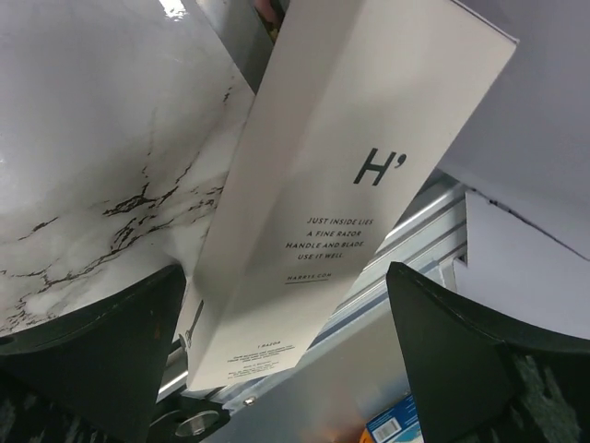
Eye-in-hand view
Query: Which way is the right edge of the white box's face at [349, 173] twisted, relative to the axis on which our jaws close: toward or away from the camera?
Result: Away
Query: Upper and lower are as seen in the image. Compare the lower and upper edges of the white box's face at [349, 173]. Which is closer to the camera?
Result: The upper edge
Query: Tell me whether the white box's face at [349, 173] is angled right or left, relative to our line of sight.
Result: Right
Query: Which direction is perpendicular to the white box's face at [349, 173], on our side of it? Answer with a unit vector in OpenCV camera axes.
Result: [0.37, 0.65, -0.66]
